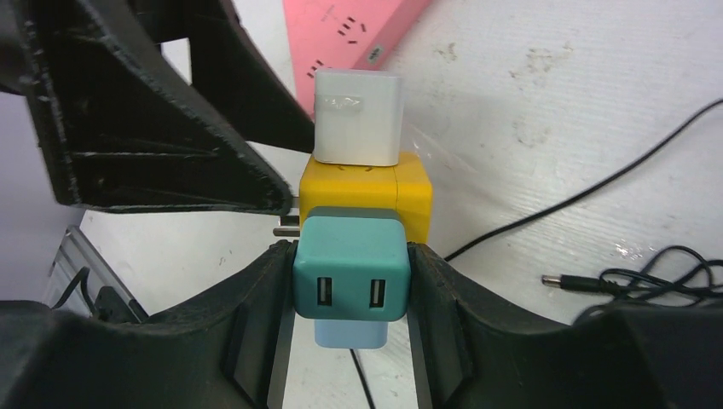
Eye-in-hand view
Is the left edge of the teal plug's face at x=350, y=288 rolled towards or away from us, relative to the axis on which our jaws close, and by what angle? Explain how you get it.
Normal (right, down, forward): x=0.01, y=0.26, z=-0.97
Line between the fingertips: x=1.00, y=0.00, z=0.01
Result: 0 degrees.
